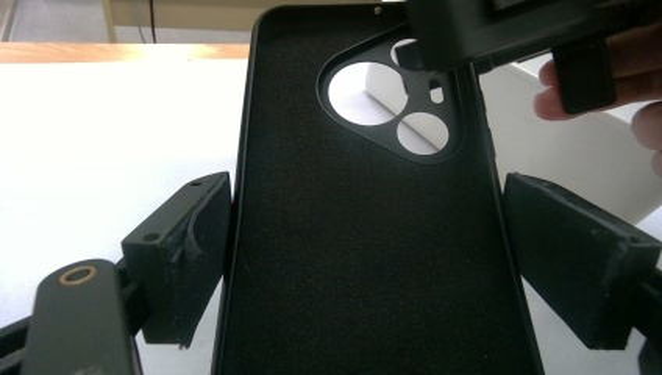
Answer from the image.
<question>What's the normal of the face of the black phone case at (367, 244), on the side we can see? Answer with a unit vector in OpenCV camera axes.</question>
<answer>(-0.04, -0.38, -0.92)</answer>
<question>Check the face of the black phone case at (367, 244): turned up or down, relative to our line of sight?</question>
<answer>up</answer>
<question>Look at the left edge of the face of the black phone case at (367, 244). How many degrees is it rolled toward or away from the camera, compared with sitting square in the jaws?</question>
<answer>2 deg away</answer>
